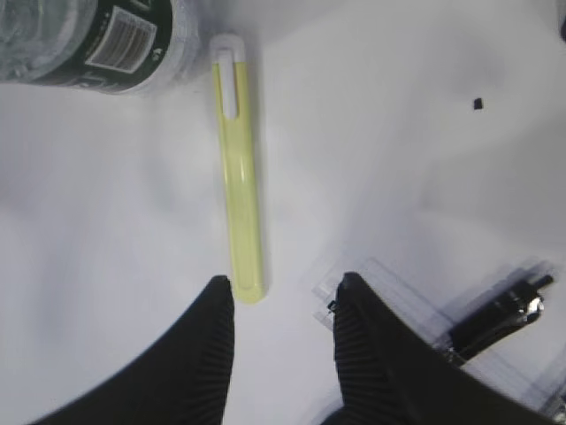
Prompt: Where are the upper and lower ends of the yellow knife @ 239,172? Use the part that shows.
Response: 227,34 and 250,303

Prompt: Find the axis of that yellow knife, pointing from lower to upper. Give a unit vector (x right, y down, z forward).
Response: [-0.06, -0.97, -0.23]

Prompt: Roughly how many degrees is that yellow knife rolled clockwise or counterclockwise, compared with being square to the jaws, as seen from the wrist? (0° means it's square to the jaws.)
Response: Counterclockwise by 4°.

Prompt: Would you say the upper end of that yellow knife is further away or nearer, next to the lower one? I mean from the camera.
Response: Nearer.

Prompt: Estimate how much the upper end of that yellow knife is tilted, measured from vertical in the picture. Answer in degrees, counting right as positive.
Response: -5

